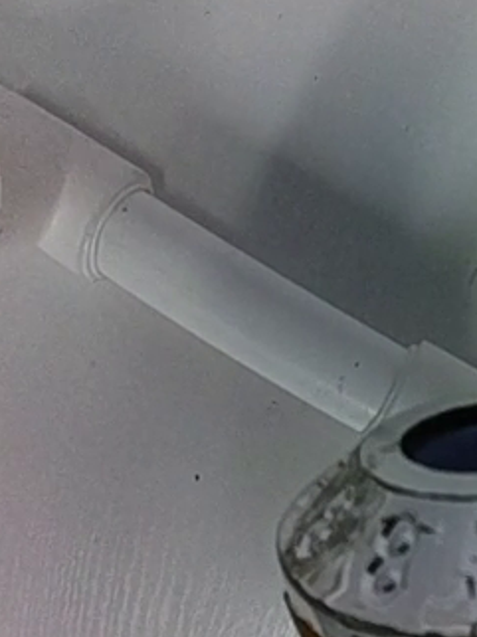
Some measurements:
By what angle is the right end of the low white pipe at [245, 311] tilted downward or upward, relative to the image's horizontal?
34 degrees down.
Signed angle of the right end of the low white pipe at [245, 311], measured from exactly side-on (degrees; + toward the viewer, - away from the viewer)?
12
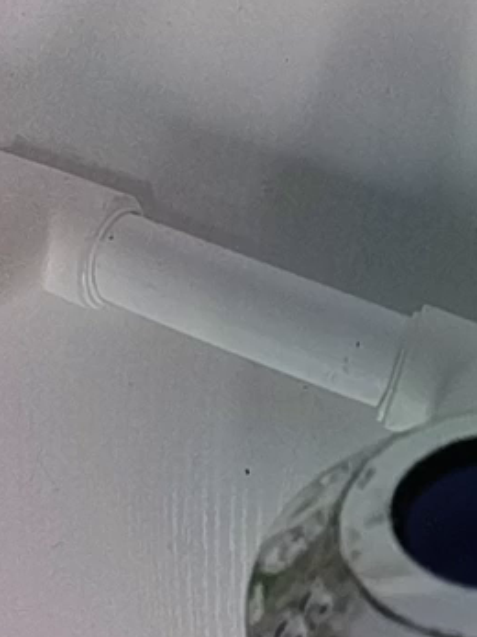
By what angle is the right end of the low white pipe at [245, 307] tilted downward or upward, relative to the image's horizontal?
21 degrees down.
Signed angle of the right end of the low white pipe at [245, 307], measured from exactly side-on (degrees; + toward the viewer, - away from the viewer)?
16
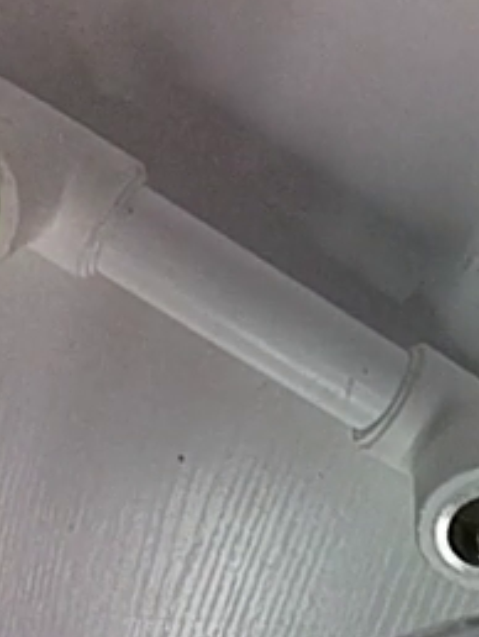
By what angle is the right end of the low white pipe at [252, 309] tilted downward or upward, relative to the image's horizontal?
32 degrees down.
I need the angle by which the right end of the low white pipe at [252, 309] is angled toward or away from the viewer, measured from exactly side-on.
4 degrees away.
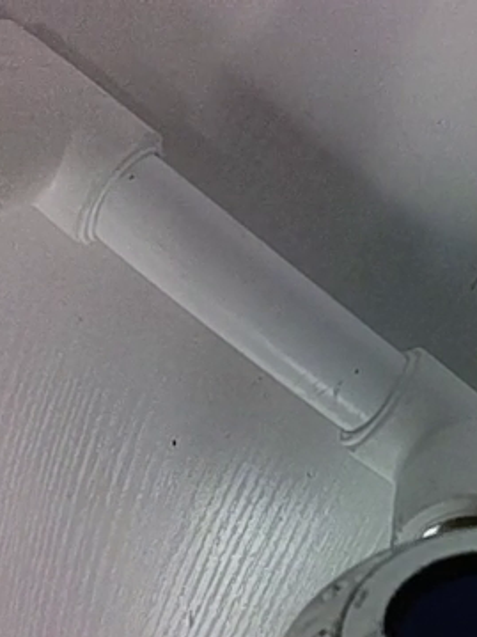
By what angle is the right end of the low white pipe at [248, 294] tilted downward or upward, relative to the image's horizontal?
39 degrees down.
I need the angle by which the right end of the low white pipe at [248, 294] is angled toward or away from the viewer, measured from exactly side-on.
3 degrees toward.
